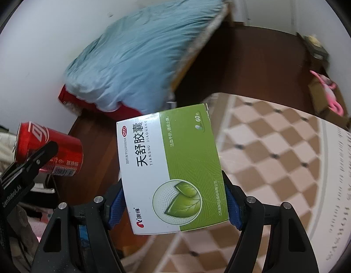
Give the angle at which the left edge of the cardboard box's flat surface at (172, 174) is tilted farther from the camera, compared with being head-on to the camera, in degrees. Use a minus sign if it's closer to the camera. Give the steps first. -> Normal (right, down, forward): (-0.07, -0.24, -0.97)
Result: 5
